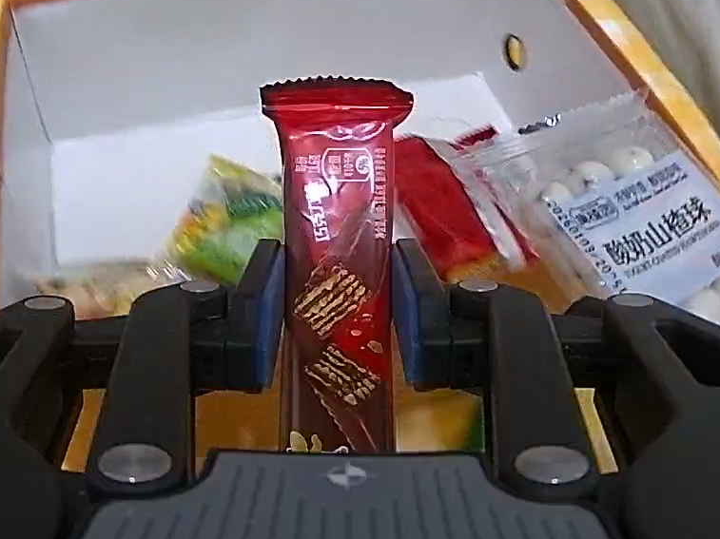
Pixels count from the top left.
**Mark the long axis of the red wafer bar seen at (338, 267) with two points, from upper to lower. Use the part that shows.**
(339, 77) and (338, 455)

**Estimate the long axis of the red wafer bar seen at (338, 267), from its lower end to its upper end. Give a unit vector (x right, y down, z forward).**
x=-0.01, y=-0.98, z=0.19

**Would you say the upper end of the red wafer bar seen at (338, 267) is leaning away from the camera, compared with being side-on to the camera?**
Yes.

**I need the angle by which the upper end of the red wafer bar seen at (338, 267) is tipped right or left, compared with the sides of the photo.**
0°.

